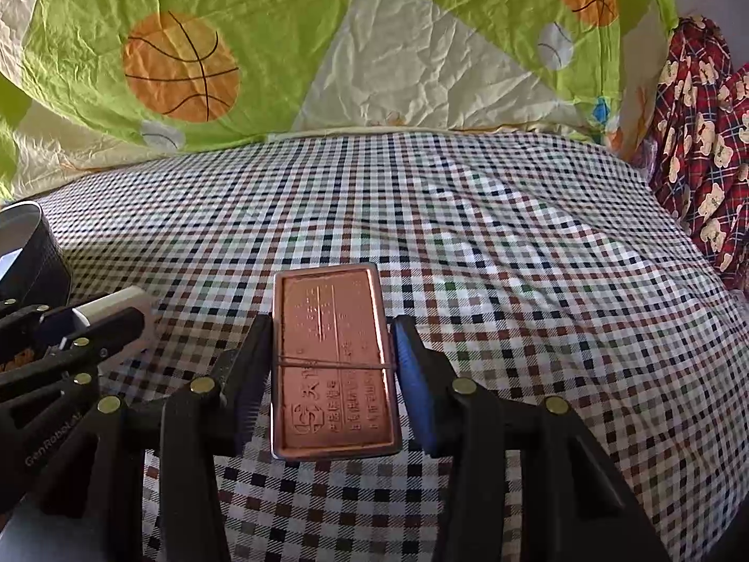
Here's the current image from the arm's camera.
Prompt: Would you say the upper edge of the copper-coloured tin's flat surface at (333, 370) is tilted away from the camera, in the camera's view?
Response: yes

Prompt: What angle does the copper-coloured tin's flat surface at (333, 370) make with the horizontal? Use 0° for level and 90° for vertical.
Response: 12 degrees

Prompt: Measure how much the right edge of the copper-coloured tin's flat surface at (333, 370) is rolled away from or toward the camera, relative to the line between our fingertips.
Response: 5 degrees toward the camera

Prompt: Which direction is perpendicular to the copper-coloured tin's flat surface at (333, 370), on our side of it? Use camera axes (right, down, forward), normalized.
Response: x=0.02, y=-0.53, z=-0.85

